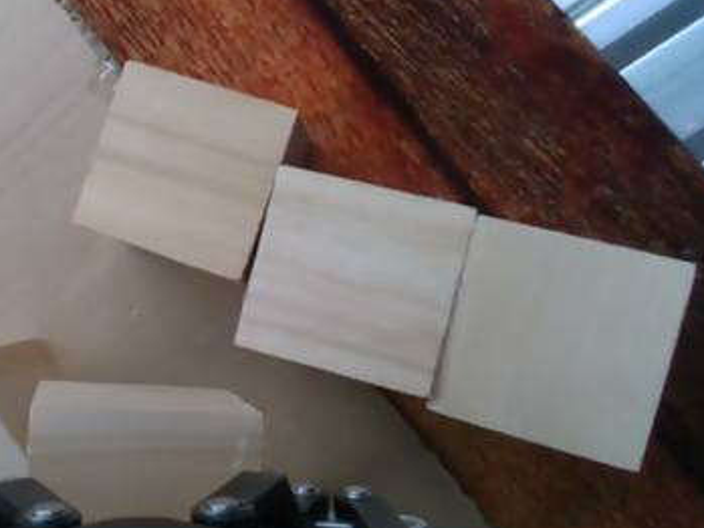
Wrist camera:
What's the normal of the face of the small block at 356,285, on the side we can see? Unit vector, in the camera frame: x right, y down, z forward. [-0.07, 0.00, -1.00]
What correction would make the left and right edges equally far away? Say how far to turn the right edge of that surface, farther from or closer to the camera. turn it 4 deg farther from the camera
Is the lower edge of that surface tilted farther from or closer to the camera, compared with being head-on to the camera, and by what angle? 1 deg farther from the camera
